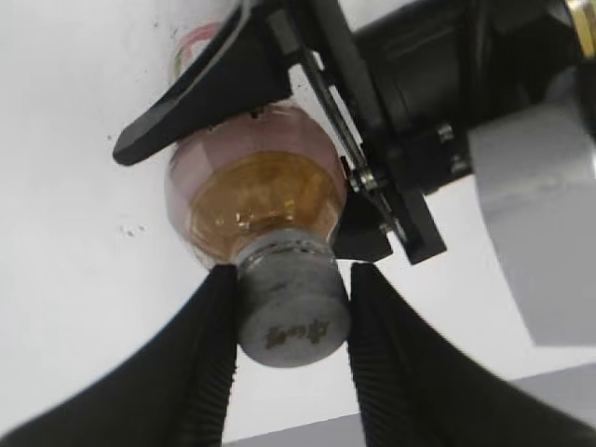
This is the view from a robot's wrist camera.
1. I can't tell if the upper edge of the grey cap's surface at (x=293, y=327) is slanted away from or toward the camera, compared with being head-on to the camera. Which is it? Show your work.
Normal (right, down, forward): x=0.07, y=0.50, z=-0.86
Result: Toward the camera
